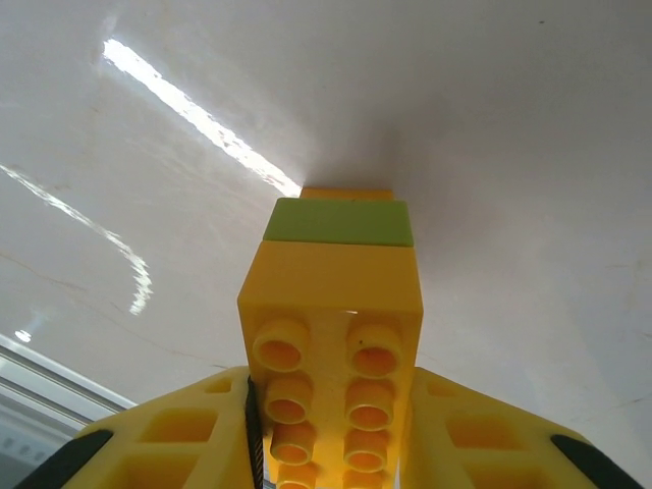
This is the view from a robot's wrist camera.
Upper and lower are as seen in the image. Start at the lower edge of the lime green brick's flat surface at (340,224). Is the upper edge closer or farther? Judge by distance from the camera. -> farther
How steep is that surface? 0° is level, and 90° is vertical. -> 89°
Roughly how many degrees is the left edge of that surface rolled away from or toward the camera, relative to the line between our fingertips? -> 1° away
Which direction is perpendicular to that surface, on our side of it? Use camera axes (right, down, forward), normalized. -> (-0.01, -0.84, -0.54)
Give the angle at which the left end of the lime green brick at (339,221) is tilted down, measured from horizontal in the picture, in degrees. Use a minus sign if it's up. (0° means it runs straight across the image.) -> -4
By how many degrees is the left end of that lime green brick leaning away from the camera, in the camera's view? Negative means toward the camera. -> 6
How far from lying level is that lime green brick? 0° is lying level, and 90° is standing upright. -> 3°
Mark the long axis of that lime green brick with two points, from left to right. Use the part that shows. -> (265,217) and (414,226)
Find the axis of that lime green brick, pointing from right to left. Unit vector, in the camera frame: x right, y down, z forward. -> (-0.99, -0.07, 0.13)
